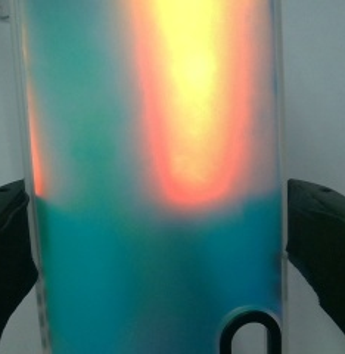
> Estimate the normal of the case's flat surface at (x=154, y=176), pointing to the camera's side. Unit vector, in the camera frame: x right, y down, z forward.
x=0.19, y=0.06, z=-0.98
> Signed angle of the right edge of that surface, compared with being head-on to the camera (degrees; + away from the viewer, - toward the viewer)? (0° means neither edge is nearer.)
8
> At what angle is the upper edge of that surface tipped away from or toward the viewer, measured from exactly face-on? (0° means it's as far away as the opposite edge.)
4 degrees toward the viewer.
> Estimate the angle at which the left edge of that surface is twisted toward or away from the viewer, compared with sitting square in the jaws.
3 degrees toward the viewer.
